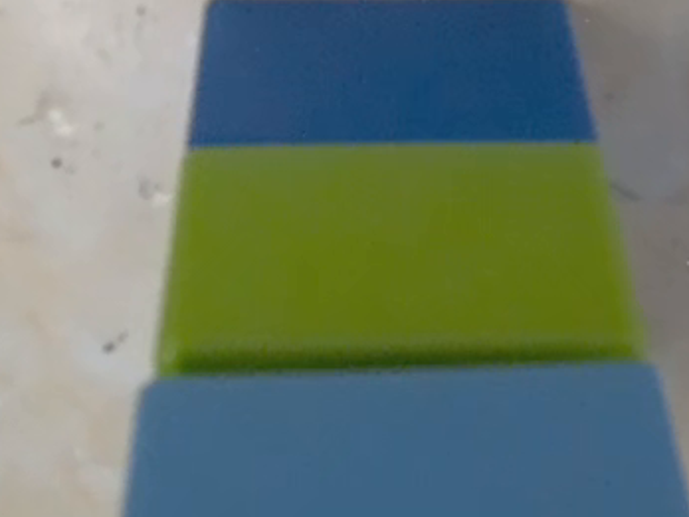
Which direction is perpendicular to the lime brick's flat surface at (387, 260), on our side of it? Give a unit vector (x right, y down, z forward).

x=-0.03, y=-0.67, z=-0.74

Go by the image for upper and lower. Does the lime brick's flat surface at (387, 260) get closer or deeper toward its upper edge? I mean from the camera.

Deeper.

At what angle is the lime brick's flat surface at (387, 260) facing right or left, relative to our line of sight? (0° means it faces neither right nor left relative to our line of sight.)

Left by 1°.

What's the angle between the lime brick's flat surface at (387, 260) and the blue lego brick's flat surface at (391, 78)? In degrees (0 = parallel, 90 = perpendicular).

8°.

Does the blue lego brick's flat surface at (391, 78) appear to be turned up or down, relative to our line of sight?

Up.

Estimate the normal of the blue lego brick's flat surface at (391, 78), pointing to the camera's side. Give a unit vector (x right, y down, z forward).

x=-0.02, y=-0.76, z=-0.65

